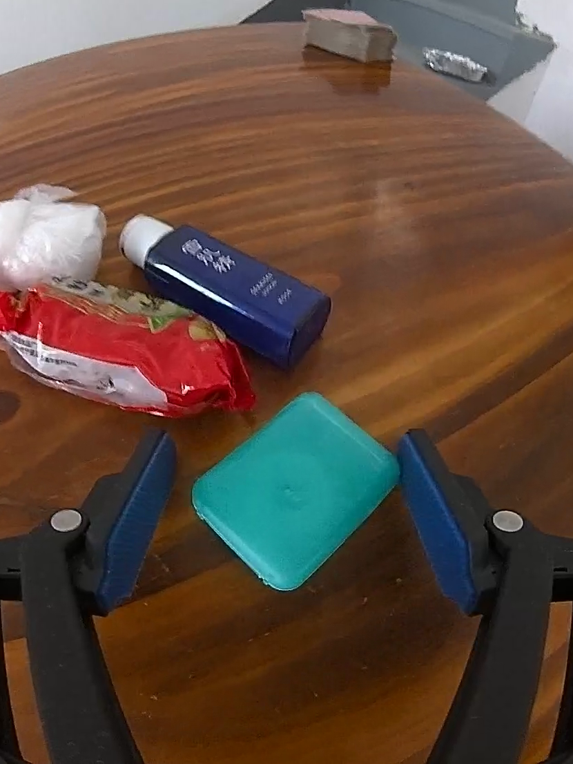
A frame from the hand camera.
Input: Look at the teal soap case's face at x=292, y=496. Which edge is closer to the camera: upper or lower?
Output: the lower edge
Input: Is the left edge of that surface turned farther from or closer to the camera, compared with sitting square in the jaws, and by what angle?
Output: 3° closer to the camera
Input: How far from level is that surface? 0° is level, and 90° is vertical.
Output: 2°
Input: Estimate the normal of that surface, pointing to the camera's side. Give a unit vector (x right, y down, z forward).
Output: x=0.08, y=-0.48, z=-0.87
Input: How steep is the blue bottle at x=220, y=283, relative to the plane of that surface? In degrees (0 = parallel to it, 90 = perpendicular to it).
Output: 1°
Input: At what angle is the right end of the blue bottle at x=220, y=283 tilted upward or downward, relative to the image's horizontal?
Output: 30° downward
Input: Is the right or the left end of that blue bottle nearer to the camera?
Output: the right end
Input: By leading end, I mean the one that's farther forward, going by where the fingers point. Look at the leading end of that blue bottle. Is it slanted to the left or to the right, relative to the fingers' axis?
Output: to the left
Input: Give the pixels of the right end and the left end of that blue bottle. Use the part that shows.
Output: x=317, y=340 and x=123, y=227
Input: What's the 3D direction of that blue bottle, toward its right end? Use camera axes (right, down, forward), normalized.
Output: x=0.82, y=0.52, z=-0.24
